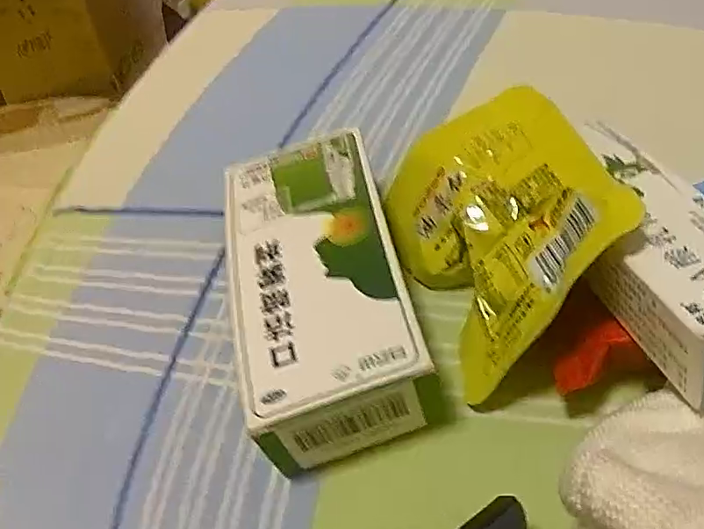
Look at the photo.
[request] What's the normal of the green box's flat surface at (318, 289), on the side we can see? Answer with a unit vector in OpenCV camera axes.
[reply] (-0.22, -0.65, -0.73)
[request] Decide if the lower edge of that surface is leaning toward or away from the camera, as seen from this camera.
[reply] toward
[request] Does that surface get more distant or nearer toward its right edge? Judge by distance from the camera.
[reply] nearer
